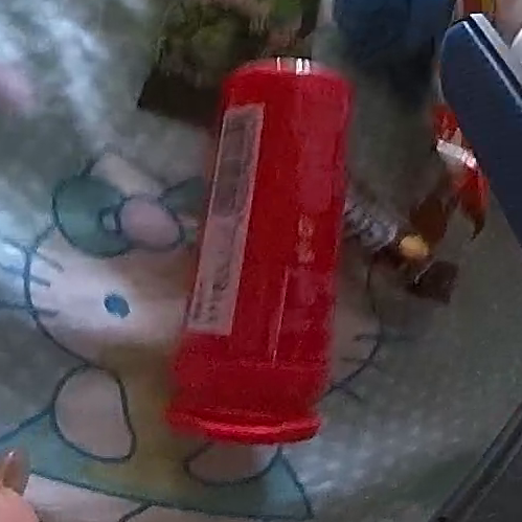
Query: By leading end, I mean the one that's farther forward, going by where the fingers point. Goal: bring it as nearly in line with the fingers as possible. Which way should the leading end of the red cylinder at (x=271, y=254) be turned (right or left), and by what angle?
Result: turn it left by 12°
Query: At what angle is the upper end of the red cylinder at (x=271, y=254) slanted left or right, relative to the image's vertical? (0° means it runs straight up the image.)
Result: right by 8°
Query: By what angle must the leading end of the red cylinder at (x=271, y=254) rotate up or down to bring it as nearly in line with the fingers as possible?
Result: turn it down by 33°
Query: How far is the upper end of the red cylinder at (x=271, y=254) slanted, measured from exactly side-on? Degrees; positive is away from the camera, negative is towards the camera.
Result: 8
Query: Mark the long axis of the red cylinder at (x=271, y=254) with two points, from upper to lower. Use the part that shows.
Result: (x=293, y=58) and (x=239, y=445)
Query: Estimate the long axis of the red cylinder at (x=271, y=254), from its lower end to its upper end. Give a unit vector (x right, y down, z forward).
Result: [0.11, -0.99, 0.12]
